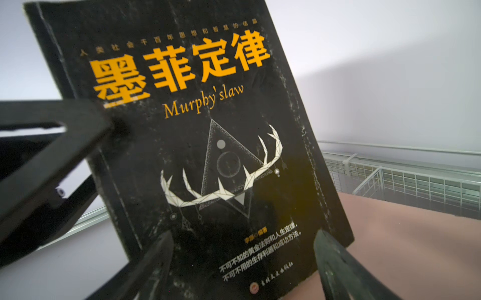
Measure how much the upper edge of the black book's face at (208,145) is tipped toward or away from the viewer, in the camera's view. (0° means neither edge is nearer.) Away by 3 degrees.
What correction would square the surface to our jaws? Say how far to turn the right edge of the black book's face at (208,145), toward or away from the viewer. Turn it toward the viewer by 16 degrees.
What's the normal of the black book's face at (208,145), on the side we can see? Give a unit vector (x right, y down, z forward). (0.28, -0.03, -0.96)
